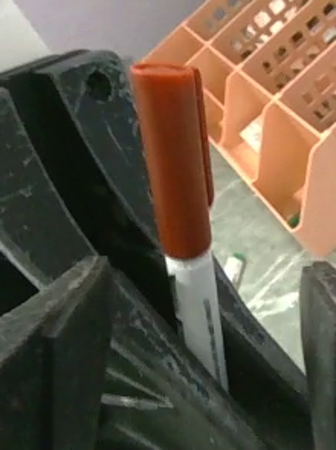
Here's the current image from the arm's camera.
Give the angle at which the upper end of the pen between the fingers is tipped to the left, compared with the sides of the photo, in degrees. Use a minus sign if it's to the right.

8

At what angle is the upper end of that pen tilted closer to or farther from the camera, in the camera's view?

37 degrees closer

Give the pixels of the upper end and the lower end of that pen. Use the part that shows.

(164,61) and (208,389)

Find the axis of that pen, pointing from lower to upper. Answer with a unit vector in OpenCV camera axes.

[-0.13, -0.82, -0.56]

